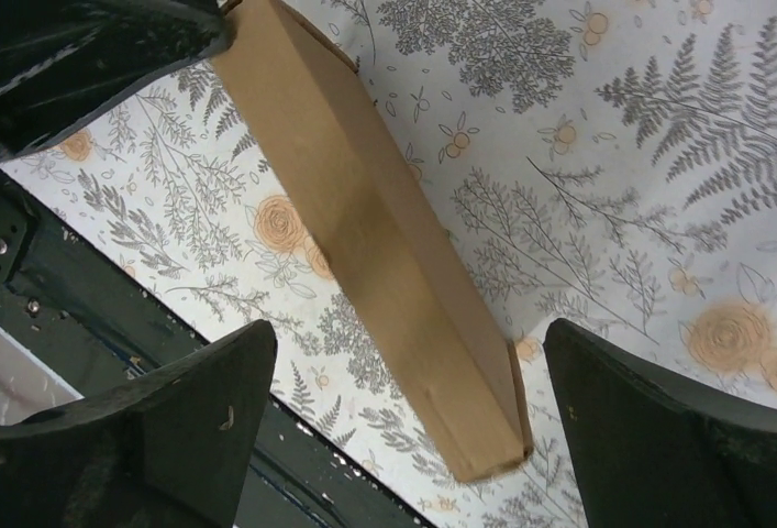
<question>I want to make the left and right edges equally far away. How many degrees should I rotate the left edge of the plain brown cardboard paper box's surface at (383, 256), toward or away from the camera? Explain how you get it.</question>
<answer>Normal (right, down, forward): x=-0.11, y=0.12, z=-0.99
Result: Turn it toward the camera by 7°</answer>
